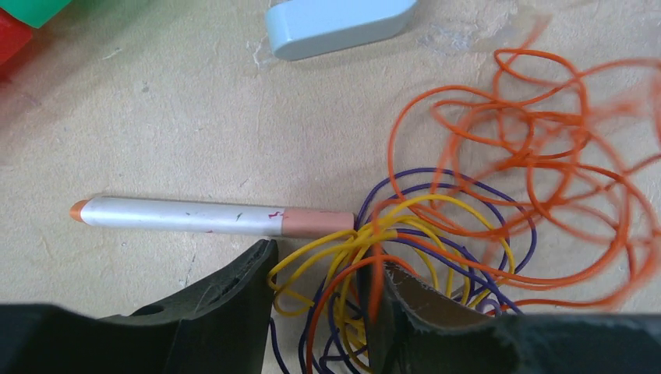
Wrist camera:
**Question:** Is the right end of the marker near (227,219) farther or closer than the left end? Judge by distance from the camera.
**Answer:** closer

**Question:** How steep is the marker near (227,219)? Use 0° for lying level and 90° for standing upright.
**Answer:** 3°

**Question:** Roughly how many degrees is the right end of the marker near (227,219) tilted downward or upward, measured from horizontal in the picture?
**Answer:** 3° downward

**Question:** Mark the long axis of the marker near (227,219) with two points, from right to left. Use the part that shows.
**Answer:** (353,225) and (69,210)

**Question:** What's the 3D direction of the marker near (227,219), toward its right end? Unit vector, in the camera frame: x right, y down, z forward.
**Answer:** x=1.00, y=0.04, z=-0.07

